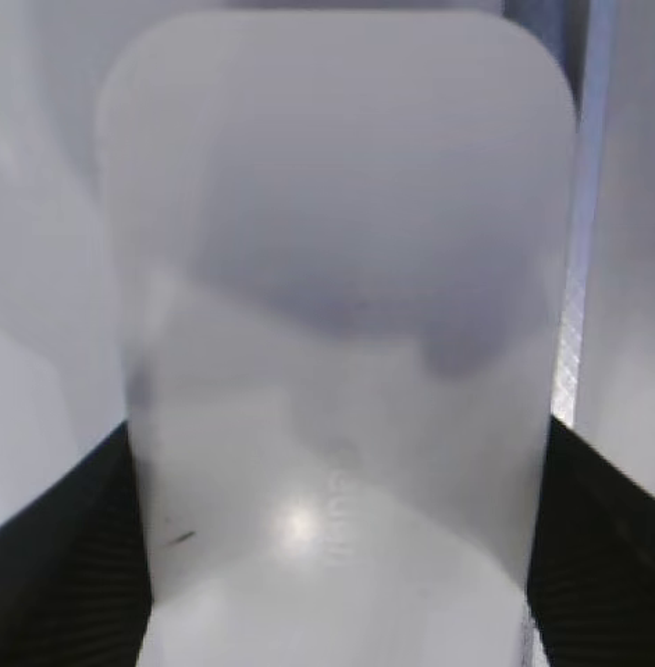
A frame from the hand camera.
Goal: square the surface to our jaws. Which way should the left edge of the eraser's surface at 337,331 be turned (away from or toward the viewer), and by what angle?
0°.
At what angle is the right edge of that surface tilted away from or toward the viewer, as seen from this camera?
Away by 1°.
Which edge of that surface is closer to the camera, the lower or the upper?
Upper.
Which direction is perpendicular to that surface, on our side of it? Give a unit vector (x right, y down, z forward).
[0.00, 0.34, -0.94]
